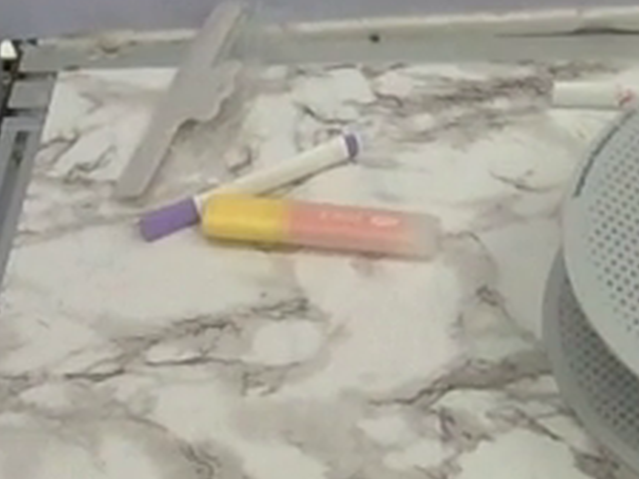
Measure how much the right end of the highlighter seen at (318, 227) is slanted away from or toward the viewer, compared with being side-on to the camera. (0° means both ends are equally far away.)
toward by 4 degrees
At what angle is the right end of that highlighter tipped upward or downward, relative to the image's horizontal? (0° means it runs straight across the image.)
down by 5 degrees
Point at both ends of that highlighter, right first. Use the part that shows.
(439, 237) and (200, 218)
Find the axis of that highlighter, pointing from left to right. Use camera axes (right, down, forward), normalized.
x=0.99, y=0.10, z=-0.07
